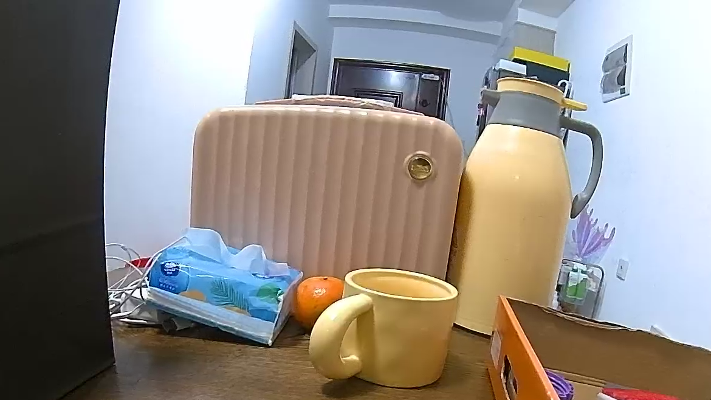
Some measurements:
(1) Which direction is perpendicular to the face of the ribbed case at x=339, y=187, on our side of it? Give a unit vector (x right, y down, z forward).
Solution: [-0.08, 0.05, -1.00]
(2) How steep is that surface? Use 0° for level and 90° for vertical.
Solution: 89°
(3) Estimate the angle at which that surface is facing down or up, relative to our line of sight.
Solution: down by 1°
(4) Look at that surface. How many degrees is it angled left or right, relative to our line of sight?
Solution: left by 7°
